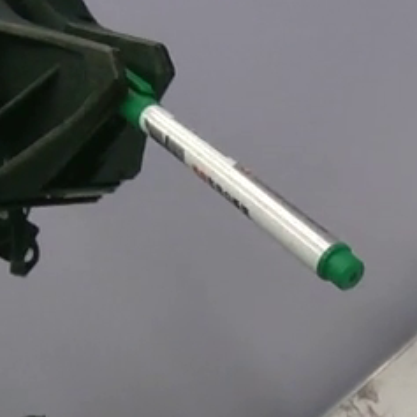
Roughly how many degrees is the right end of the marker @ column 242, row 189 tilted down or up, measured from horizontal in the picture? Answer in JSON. {"direction": "down", "degrees": 39}
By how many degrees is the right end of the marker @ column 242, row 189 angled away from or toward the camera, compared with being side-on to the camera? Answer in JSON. {"direction": "toward", "degrees": 46}
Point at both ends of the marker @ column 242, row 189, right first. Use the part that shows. column 358, row 282 and column 117, row 90
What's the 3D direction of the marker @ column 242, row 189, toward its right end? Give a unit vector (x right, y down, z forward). x=0.54, y=0.46, z=-0.71
